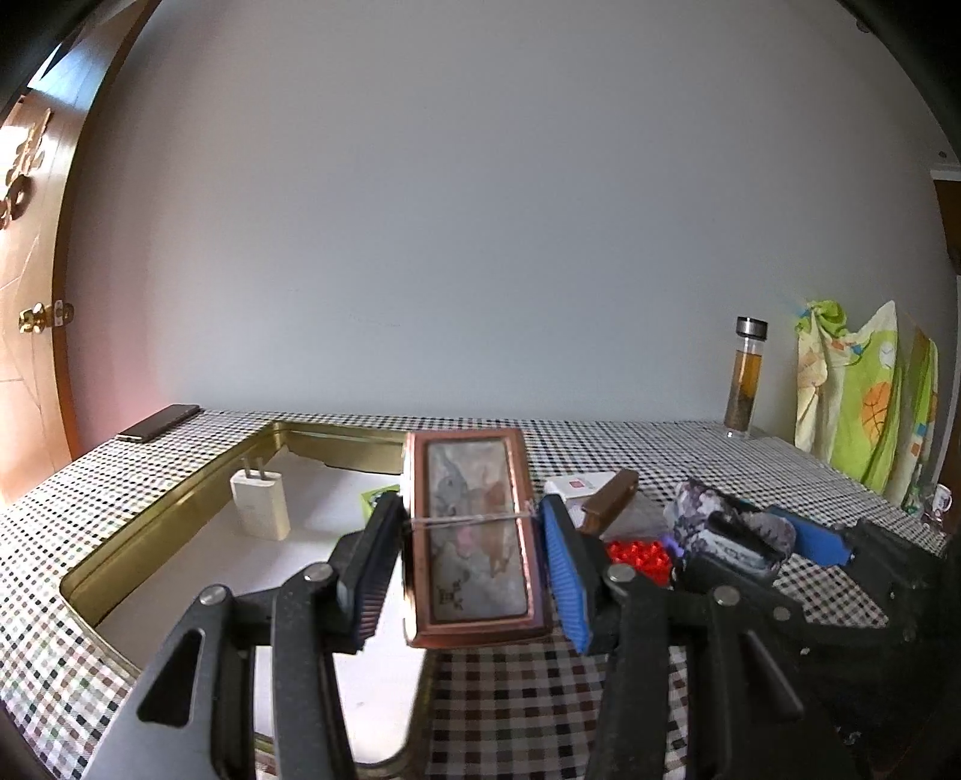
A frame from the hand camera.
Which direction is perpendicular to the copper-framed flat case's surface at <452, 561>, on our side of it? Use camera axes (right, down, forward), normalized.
[0.13, -0.59, -0.80]
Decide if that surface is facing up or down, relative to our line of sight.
up
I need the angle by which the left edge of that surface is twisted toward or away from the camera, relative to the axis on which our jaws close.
toward by 5 degrees
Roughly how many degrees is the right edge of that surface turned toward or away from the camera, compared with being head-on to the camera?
away by 4 degrees
